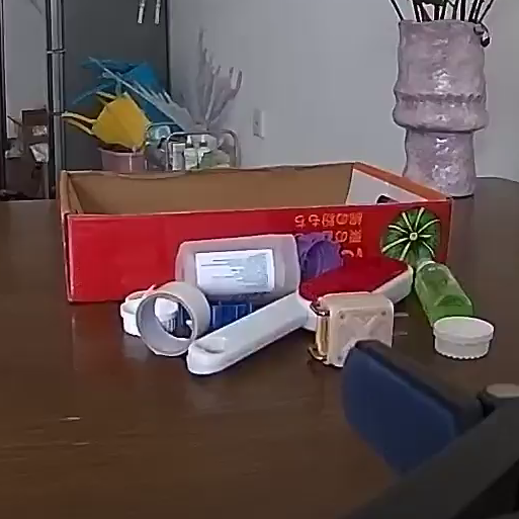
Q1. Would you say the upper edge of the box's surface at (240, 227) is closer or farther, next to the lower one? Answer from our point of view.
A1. closer

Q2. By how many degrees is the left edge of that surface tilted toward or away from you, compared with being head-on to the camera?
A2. toward by 14 deg

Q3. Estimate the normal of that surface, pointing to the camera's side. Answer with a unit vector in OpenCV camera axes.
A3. (0.26, 0.31, -0.91)

